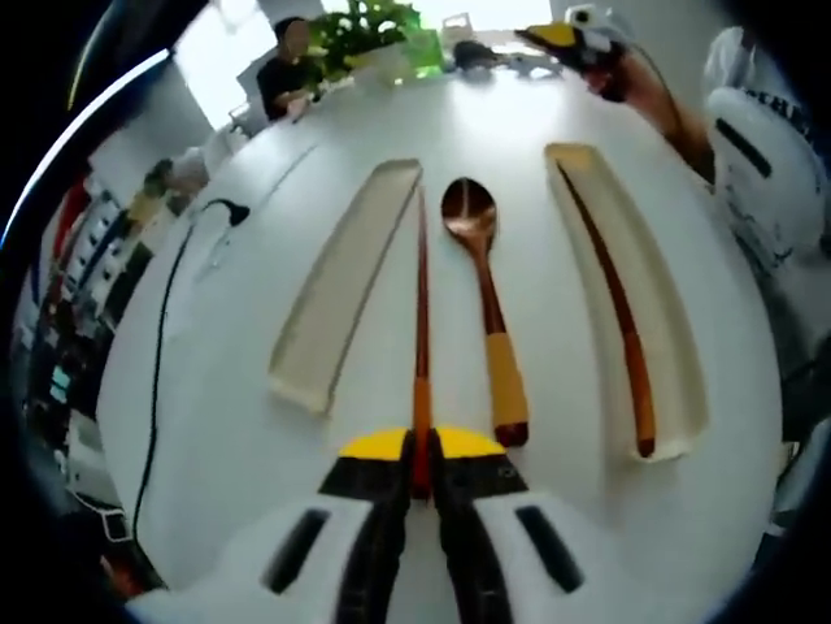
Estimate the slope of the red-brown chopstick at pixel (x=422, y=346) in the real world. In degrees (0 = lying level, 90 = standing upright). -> 3°
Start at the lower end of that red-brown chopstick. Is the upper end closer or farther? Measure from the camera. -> farther
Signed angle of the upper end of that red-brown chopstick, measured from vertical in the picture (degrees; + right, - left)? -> 0
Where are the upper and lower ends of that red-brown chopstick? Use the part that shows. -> (x=423, y=191) and (x=421, y=499)
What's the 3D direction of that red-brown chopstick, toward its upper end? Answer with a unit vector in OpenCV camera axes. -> (0.02, -0.82, 0.57)
